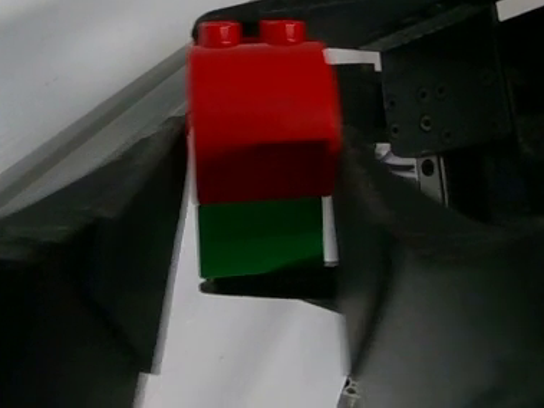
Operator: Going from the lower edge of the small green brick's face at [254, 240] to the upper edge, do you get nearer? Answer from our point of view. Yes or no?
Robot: yes
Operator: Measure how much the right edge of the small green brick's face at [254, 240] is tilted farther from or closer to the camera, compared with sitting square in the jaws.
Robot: 5° farther from the camera
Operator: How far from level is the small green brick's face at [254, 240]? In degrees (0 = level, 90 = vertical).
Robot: 60°
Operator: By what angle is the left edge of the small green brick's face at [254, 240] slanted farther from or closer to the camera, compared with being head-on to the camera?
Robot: 3° closer to the camera
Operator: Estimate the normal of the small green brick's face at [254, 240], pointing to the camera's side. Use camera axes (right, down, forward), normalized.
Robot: [0.08, 0.50, -0.86]
